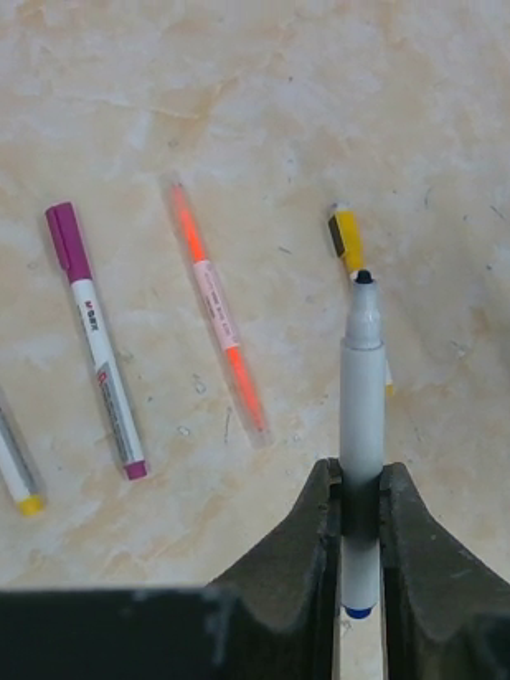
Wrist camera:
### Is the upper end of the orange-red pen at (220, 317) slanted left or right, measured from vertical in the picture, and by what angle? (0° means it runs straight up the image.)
20° left.

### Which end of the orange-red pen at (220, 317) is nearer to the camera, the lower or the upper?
Lower.

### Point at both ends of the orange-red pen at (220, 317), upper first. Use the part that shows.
(172, 183) and (264, 442)

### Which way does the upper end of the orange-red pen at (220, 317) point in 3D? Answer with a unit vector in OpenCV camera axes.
[-0.33, -0.93, 0.17]

